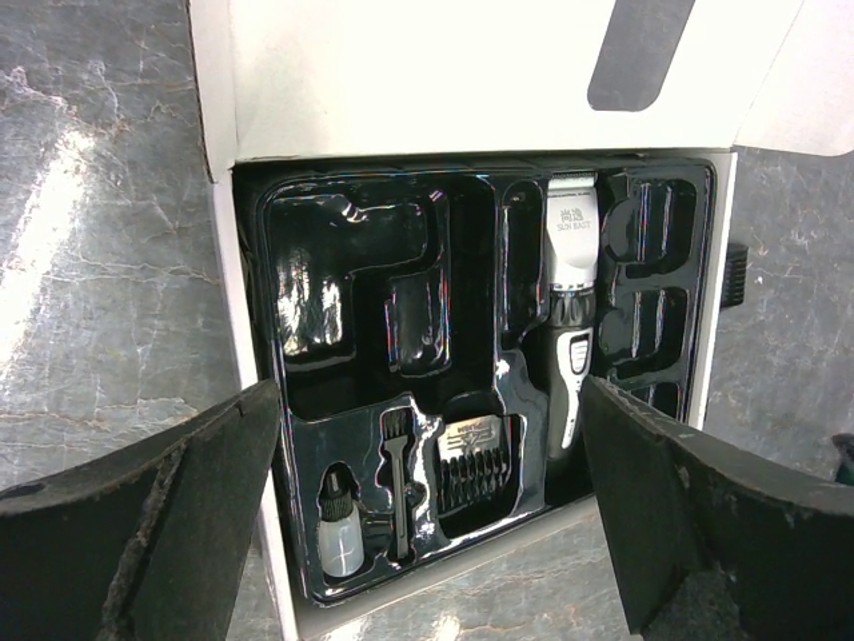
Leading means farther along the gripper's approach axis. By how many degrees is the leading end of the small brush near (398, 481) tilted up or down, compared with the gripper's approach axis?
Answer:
up by 56°
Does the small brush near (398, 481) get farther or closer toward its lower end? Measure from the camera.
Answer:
farther
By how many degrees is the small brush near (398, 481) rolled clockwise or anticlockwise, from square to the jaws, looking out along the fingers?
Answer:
anticlockwise by 2°
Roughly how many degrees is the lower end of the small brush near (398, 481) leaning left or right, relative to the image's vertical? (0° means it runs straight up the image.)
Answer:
right by 4°
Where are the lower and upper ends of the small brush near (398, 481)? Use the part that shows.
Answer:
(403, 558) and (394, 409)
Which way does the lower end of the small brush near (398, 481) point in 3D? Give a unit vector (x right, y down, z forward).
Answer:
(0.04, 0.96, 0.28)
